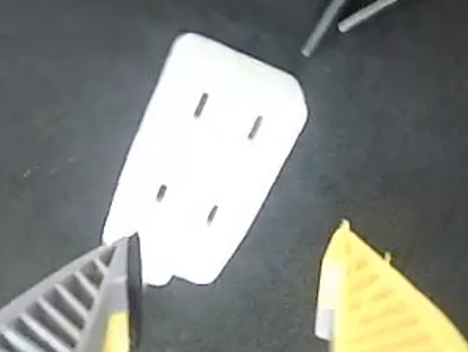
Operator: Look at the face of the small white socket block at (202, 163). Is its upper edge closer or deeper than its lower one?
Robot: closer
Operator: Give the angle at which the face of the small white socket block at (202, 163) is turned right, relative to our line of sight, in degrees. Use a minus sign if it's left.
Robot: -8
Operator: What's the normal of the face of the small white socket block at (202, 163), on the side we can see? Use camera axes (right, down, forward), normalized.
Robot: [-0.09, 0.45, -0.89]
